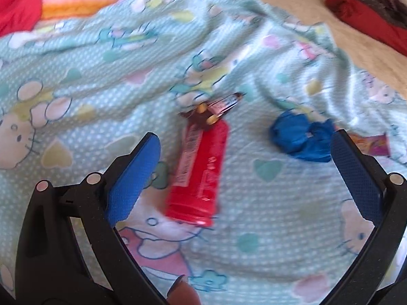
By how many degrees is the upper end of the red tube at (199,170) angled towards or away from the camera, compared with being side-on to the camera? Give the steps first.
Ends: upper (212,117); lower (187,222)
Axis, lower to upper (right, down, forward): x=0.22, y=-0.86, z=0.46
Result: away by 24 deg
